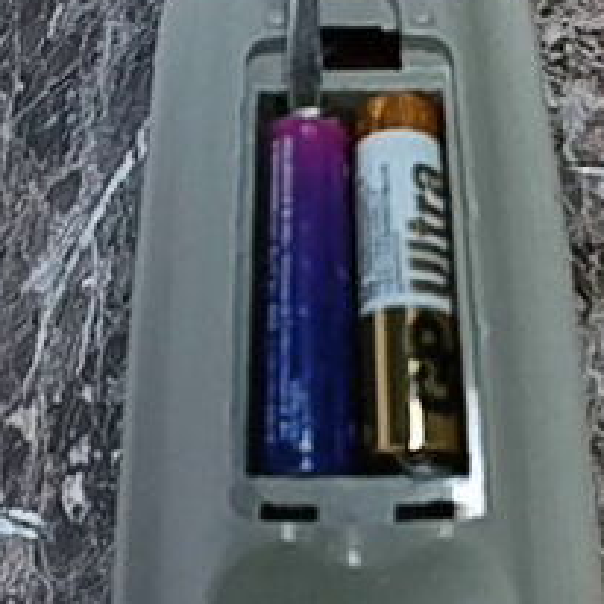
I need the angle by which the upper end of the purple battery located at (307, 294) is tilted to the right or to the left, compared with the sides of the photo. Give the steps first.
Ends: upper (307, 115); lower (308, 473)
Result: 0 degrees

